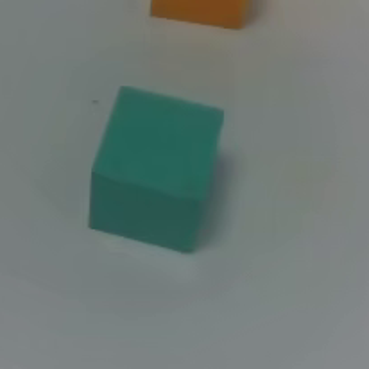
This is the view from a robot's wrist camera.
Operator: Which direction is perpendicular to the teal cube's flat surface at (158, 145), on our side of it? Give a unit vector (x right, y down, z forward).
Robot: x=0.09, y=-0.51, z=-0.86
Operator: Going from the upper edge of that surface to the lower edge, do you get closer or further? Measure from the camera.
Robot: closer
